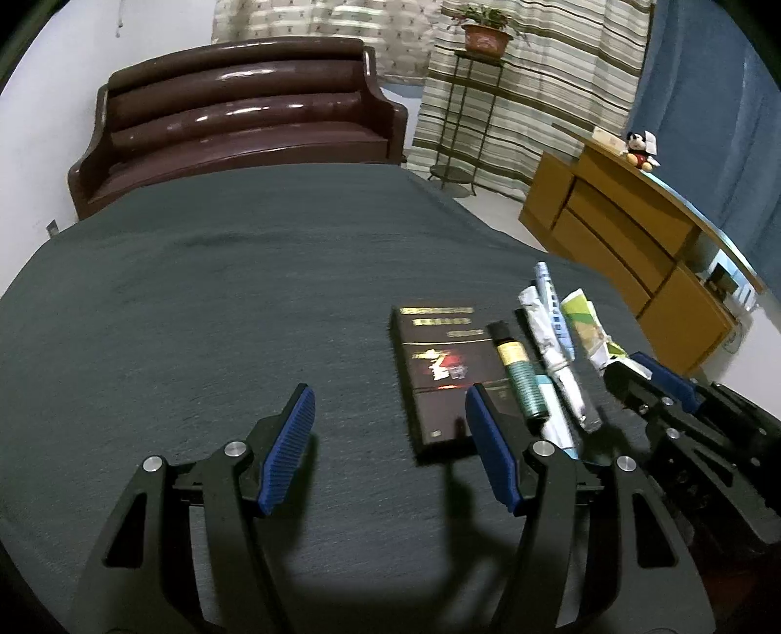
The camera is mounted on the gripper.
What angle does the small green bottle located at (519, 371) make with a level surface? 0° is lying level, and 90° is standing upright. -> 0°
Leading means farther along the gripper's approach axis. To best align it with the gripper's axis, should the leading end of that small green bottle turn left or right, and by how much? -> turn it right by 12°
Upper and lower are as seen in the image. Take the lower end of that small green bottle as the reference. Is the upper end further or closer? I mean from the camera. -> further
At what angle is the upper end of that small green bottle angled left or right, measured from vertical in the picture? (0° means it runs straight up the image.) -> left by 25°
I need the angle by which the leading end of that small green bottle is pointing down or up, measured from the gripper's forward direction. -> up by 33°
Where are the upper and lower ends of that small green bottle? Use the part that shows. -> (495, 321) and (541, 421)
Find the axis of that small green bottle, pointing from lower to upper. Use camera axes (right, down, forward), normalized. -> (-0.18, -0.74, 0.65)
